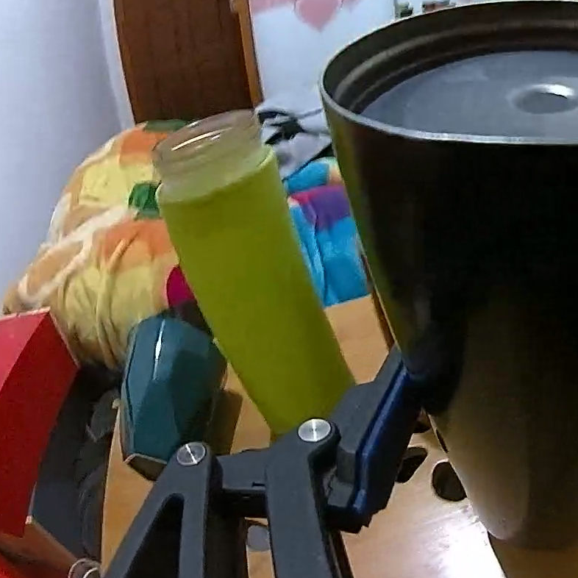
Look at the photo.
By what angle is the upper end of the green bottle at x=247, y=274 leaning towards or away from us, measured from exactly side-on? Towards by 28 deg
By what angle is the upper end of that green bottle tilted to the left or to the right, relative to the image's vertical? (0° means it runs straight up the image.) Left by 19 deg
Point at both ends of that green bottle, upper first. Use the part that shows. x=206, y=118 and x=312, y=422
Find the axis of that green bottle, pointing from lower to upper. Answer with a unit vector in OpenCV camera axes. (-0.28, -0.83, -0.48)
